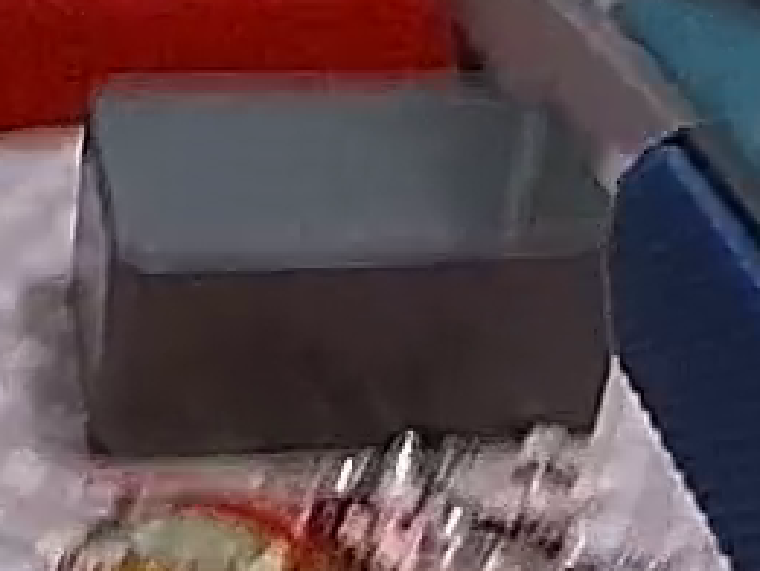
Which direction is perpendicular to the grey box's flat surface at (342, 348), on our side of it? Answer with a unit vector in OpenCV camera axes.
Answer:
x=0.24, y=0.51, z=-0.82
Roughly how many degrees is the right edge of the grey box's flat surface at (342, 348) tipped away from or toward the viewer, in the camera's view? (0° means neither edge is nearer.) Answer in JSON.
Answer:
{"direction": "away", "degrees": 15}
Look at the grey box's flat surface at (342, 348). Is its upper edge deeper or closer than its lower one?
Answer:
Closer.
